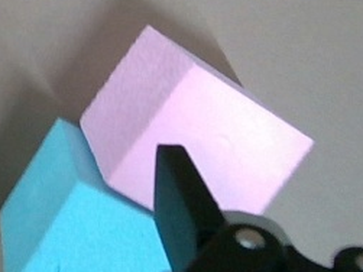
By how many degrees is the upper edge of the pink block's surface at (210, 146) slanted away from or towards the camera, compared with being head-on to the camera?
25° towards
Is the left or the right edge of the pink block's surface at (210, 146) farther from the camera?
right
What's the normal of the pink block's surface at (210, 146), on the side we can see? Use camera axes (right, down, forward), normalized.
x=0.31, y=0.38, z=-0.87
